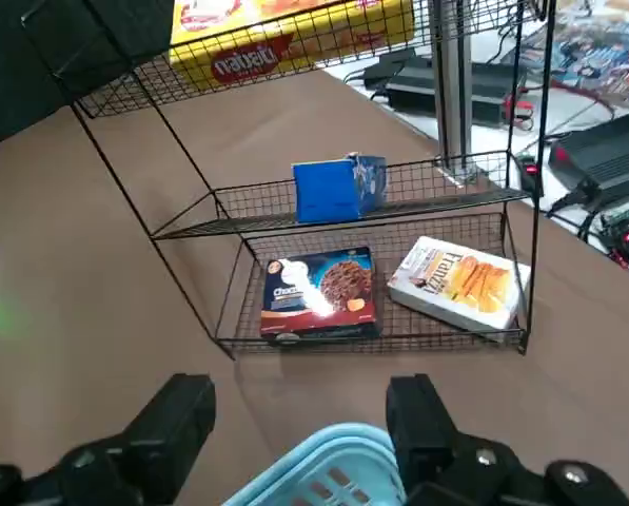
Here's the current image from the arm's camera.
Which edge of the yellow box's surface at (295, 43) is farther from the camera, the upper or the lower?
The lower edge.
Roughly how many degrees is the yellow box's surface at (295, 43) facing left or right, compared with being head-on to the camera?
Left by 7°.
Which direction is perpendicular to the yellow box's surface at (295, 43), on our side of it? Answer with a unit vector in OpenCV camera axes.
[-0.06, 0.89, -0.45]
